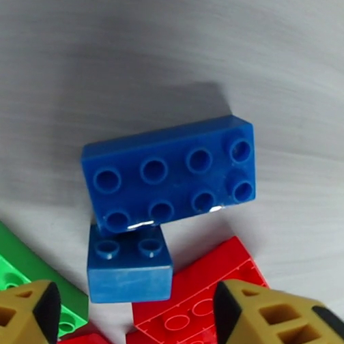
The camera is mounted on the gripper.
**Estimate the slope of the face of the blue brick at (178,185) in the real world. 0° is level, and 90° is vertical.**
4°

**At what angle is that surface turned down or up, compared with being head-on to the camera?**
18° down

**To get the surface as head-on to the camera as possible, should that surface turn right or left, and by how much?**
Turn it 14° left

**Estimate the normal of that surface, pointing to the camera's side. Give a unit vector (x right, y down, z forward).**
[0.22, 0.26, -0.94]

